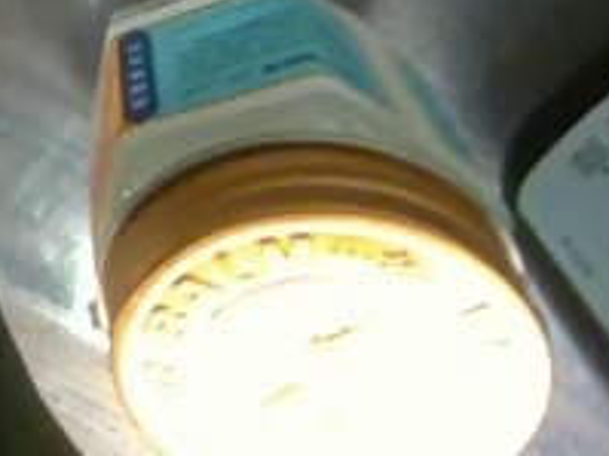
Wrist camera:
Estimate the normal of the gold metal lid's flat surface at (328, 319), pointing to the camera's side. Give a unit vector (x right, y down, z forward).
(0.24, 0.51, -0.82)
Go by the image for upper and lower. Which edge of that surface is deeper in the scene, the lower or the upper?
The lower edge.
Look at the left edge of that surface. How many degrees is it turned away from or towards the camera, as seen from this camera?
17 degrees towards the camera.
